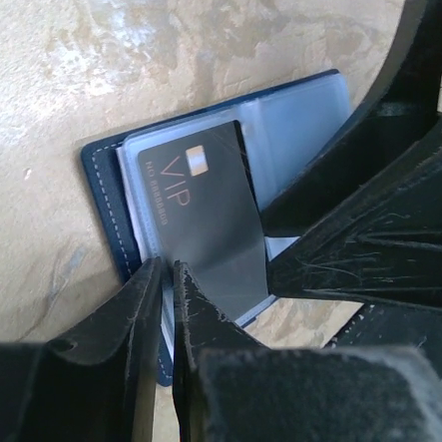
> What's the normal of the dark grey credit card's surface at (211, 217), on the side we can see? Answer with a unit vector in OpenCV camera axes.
(0.64, 0.06, -0.77)
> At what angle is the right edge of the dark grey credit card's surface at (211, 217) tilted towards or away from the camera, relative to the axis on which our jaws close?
34 deg away from the camera
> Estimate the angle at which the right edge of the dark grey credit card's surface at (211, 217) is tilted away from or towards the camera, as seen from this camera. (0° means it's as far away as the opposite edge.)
38 deg away from the camera
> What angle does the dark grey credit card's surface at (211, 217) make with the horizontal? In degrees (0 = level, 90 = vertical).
1 deg
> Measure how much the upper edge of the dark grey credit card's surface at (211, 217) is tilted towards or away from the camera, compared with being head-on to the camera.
4 deg towards the camera
